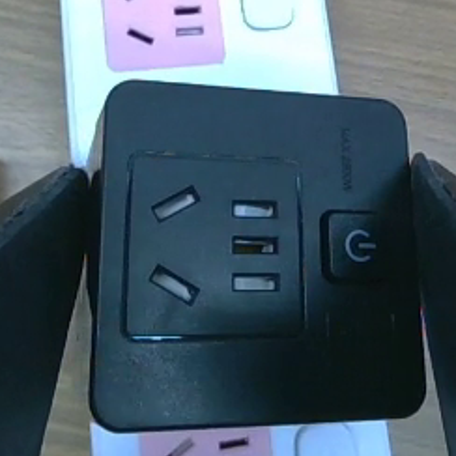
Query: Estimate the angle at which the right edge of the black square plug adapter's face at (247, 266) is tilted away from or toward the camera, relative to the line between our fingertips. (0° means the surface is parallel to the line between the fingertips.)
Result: away from the camera by 16°
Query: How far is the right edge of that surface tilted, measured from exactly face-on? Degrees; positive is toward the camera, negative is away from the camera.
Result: -13
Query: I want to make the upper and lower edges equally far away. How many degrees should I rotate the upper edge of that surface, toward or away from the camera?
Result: turn it toward the camera by 5°
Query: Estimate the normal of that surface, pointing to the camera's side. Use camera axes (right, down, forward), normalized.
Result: [0.20, -0.14, -0.97]
